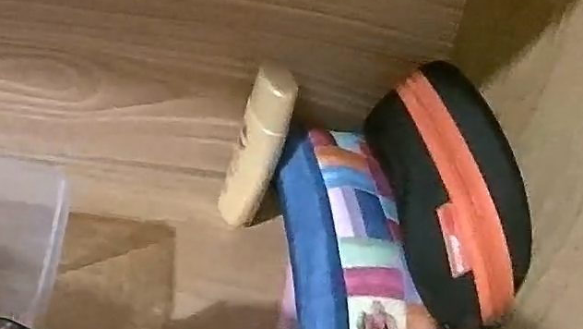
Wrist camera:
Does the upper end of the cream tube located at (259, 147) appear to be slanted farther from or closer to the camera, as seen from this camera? Closer
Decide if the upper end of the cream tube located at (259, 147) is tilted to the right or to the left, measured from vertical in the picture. Right
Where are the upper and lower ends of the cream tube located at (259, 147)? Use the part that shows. (283, 68) and (229, 225)
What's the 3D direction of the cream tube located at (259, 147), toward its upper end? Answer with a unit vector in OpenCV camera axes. [0.33, -0.77, -0.55]
